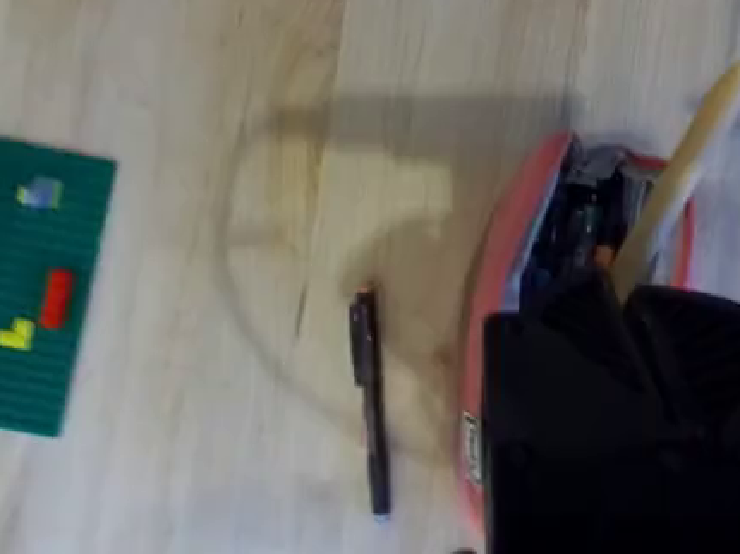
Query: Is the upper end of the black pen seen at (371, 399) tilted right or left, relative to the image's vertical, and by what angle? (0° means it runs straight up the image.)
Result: 6° left.
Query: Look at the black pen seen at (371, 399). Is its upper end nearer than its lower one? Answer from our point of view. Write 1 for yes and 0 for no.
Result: 1
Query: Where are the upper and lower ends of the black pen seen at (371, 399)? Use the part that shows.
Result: (359, 287) and (385, 520)
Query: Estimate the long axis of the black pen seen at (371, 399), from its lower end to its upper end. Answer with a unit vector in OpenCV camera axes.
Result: [-0.11, -0.99, -0.07]
